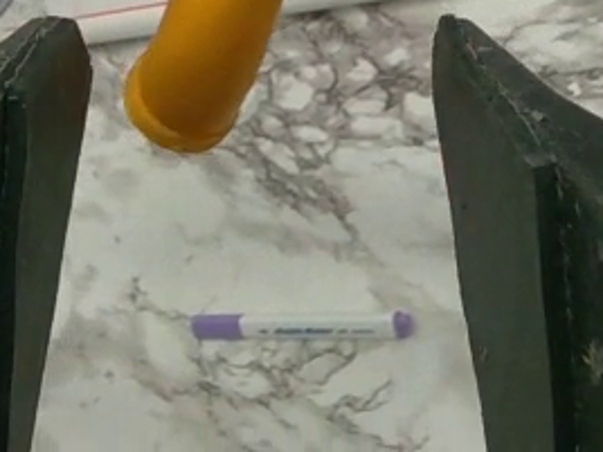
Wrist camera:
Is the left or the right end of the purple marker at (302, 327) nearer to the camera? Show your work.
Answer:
Ends: right (415, 327); left (189, 326)
Axis, left to right (right, down, forward): x=0.91, y=-0.04, z=-0.42
Result: right
